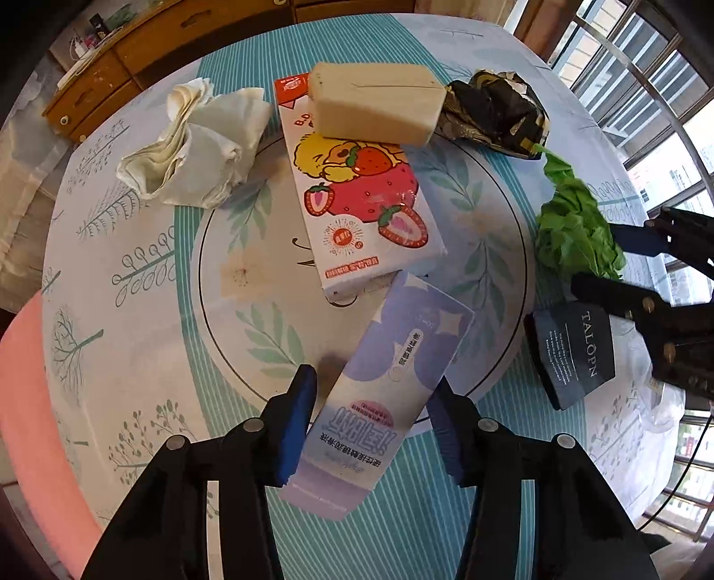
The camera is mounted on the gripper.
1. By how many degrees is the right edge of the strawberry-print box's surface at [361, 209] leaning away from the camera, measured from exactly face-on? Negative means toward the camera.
1
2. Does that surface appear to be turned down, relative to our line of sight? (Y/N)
N
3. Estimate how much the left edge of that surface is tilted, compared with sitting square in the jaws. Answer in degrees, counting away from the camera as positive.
-2
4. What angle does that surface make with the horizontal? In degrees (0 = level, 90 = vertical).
1°
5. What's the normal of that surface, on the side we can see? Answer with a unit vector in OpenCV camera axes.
(0.00, -0.20, -0.98)
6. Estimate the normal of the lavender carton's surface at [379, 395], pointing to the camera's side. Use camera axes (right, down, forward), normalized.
(0.04, -0.24, -0.97)
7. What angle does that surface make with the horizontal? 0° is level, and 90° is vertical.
4°
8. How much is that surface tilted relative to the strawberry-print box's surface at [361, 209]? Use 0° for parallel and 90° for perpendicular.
3°
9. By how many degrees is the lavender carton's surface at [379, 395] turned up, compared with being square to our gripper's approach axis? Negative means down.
26
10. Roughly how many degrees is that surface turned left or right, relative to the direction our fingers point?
Right by 4°
